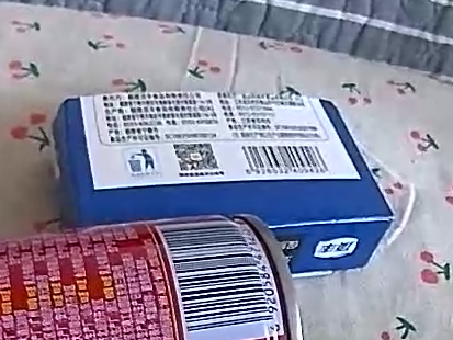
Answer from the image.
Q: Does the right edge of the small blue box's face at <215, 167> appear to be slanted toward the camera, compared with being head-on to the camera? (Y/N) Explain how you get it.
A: Normal (right, down, forward): (0.23, -0.72, -0.66)
Result: N
